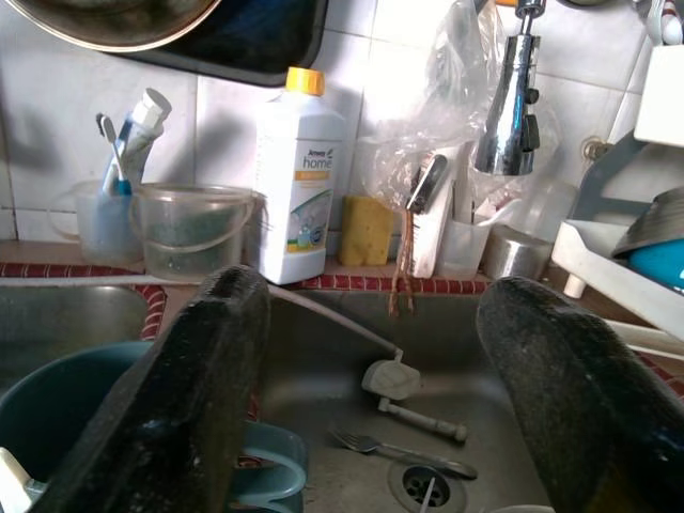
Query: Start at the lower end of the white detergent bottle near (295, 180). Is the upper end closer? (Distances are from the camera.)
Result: yes
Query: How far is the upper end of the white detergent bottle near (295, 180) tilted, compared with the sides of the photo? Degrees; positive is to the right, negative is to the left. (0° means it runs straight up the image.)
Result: 4
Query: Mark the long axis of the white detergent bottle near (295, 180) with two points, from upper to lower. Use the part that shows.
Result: (303, 68) and (288, 284)
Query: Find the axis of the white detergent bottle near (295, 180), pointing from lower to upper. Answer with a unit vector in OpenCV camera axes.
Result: x=0.10, y=-0.95, z=-0.31
